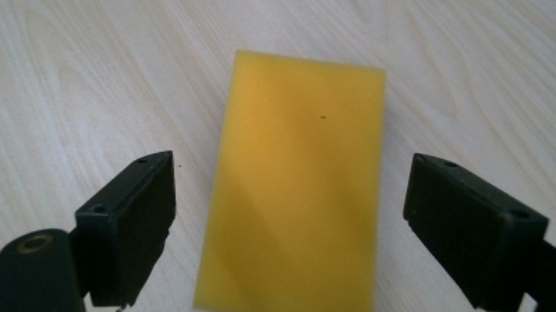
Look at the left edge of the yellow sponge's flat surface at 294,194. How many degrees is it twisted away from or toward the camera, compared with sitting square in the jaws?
0 deg

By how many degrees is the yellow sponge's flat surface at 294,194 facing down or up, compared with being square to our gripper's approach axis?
29 deg up

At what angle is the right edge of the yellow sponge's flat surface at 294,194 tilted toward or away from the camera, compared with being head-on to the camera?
7 deg away

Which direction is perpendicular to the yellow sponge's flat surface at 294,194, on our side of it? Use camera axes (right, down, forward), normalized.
(0.07, -0.16, -0.98)

